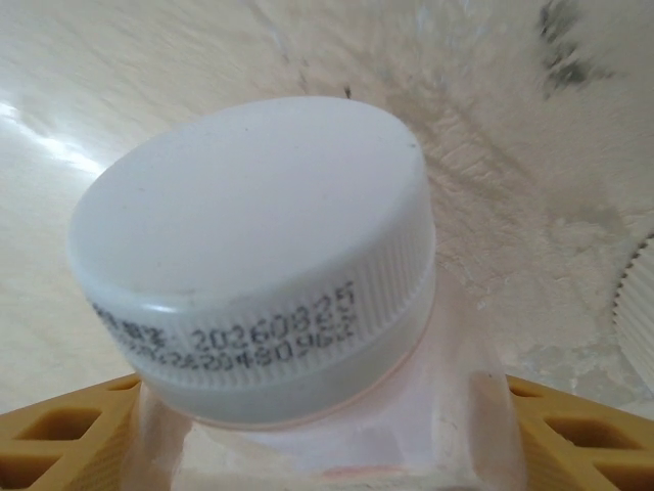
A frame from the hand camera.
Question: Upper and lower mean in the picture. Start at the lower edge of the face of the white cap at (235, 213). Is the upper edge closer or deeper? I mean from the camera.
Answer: Deeper

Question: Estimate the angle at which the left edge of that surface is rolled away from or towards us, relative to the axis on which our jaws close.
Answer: 7° away

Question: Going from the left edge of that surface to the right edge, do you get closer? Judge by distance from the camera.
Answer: Yes

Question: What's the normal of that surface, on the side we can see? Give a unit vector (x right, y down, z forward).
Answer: (-0.13, -0.69, -0.71)

